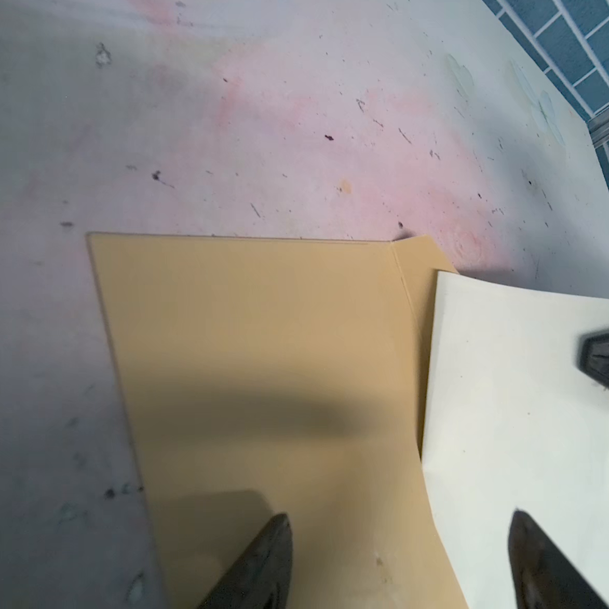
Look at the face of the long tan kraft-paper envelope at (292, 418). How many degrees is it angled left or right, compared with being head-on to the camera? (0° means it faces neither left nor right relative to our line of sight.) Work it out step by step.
Normal (right, down, forward): [0.44, -0.35, -0.83]
Result: Right by 24 degrees

